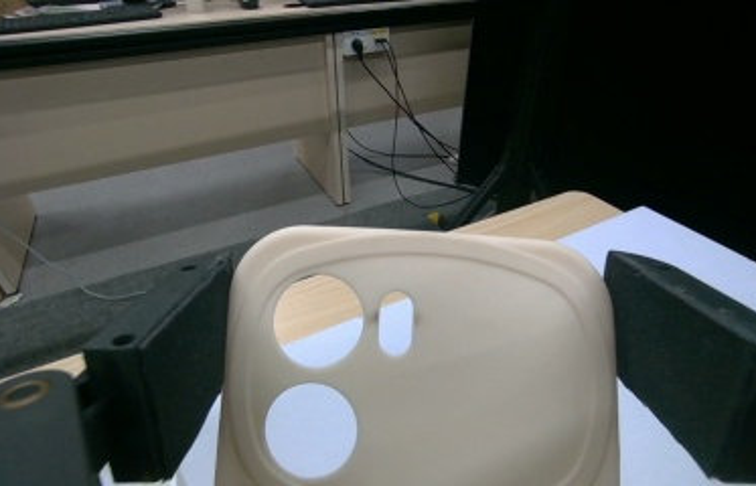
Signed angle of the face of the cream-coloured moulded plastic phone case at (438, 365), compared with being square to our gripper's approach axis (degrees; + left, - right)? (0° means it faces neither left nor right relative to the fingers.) 1
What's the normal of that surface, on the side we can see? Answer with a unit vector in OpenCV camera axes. (-0.02, -0.08, -1.00)
